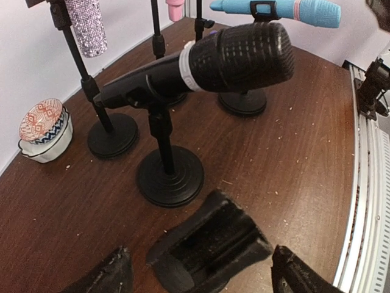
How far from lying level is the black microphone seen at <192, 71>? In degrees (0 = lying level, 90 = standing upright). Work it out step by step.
Ends: right <292, 51>; left <95, 103>
Axis, left to right (right, down, forward): (0.76, 0.03, -0.65)
Up: (-0.01, -0.57, -0.82)
Result: 31°.
